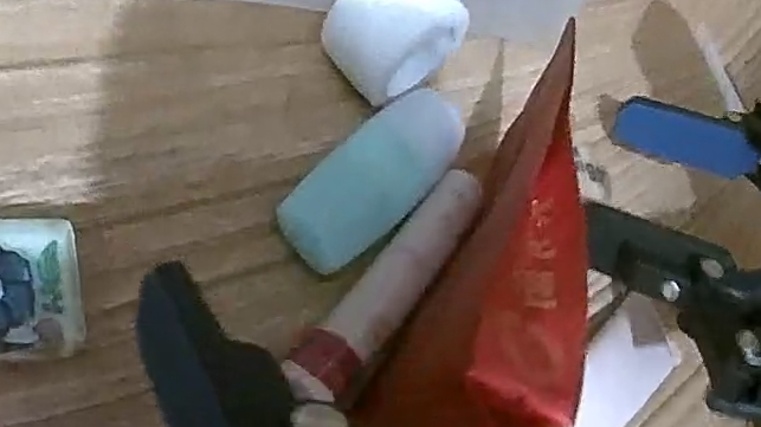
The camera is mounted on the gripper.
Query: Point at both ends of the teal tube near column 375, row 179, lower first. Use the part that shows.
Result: column 297, row 256 and column 449, row 99
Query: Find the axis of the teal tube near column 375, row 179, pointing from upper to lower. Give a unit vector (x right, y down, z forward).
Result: [-0.52, 0.53, -0.67]
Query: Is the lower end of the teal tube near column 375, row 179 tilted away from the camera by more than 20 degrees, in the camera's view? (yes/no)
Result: no
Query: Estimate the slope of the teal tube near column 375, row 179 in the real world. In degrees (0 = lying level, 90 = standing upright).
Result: 4 degrees
